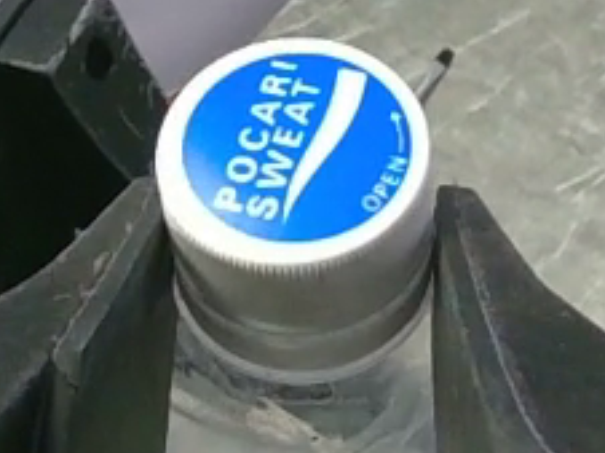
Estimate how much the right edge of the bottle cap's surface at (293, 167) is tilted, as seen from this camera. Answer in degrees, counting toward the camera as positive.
3
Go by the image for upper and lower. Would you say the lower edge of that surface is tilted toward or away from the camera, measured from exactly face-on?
Toward.
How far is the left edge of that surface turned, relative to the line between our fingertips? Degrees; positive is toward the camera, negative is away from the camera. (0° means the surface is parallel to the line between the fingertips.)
0
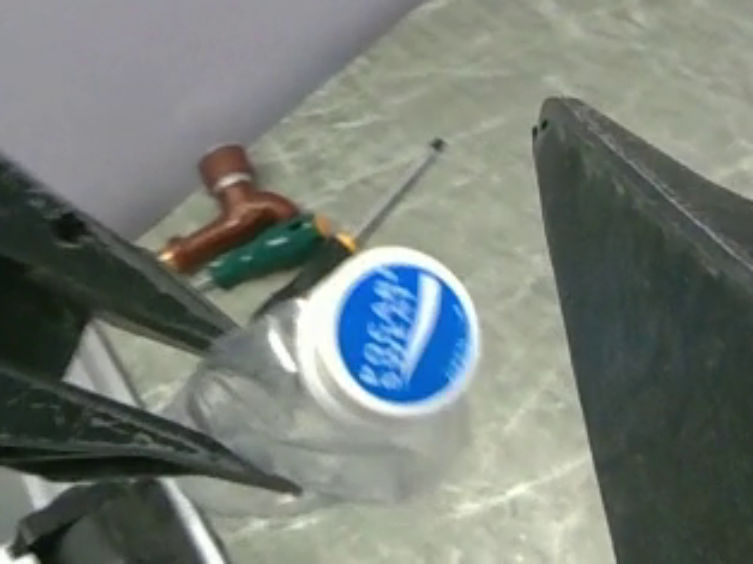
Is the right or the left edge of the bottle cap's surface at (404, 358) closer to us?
Left.
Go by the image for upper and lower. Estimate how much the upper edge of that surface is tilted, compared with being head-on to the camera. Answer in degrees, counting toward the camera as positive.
6
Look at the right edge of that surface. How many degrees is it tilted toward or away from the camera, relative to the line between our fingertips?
11° away.
